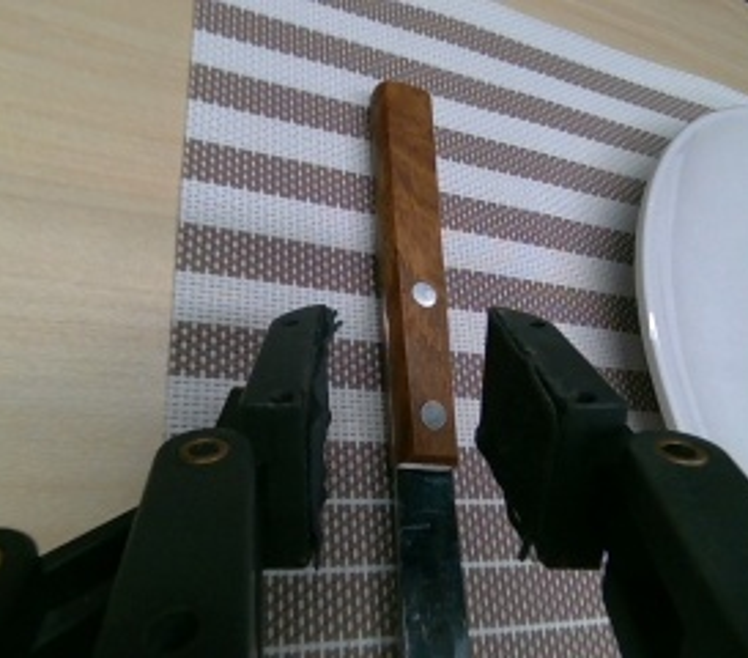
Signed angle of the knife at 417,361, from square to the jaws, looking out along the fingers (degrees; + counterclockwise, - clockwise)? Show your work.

Ends: upper 398,81; lower 436,655
Axis, lower to upper (right, down, forward): (-0.04, -0.95, 0.32)
Fingers: (-0.02, -0.30, 0.95)
Result: 2

